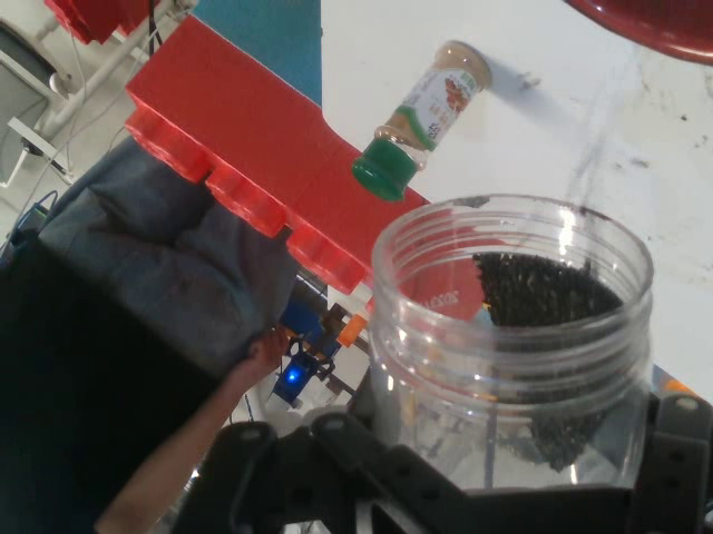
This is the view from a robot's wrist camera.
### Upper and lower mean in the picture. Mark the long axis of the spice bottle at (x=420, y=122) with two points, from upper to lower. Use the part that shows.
(x=475, y=50) and (x=369, y=190)

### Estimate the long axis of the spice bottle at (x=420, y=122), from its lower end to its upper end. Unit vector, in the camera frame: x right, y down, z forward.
(0.59, -0.79, 0.13)

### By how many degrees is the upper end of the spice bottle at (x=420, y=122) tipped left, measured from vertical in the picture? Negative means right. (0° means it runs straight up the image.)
-37

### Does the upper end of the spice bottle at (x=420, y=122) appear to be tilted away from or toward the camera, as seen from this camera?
away

